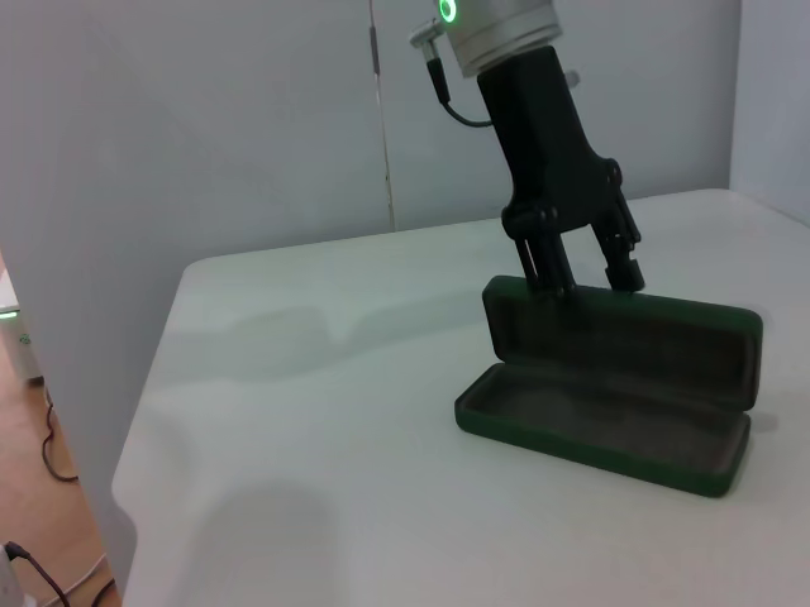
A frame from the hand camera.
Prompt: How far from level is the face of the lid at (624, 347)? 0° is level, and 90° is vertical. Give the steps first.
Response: Normal (right, down, forward): x=-0.51, y=0.52, z=-0.69
Up: x=-0.08, y=-0.90, z=-0.44
Result: 83 deg

